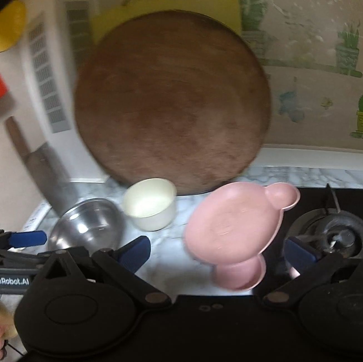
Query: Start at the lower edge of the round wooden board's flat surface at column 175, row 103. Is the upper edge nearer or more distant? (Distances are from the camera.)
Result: Nearer.
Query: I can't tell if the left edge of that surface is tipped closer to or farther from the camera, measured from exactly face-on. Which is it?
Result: Farther from the camera.
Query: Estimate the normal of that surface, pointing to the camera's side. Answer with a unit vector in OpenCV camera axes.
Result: [-0.14, 0.67, -0.73]
